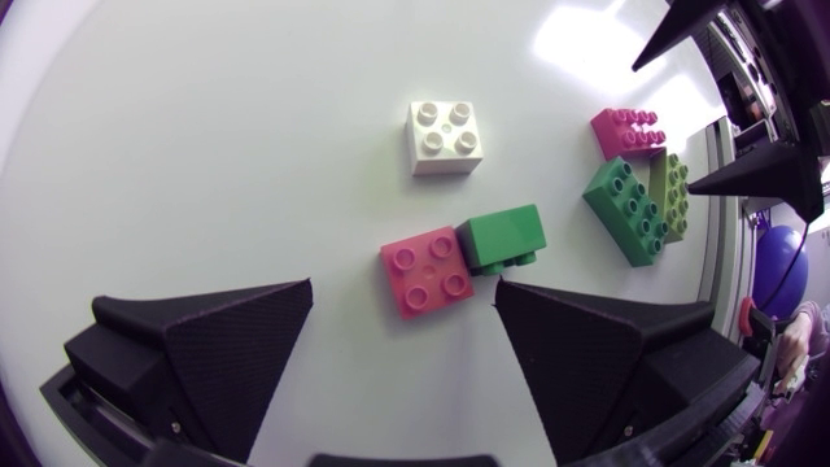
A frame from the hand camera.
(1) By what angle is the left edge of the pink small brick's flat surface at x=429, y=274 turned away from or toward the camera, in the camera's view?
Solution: 10 degrees toward
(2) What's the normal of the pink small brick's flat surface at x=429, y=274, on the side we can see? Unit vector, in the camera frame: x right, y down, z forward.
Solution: (0.13, -0.11, -0.99)
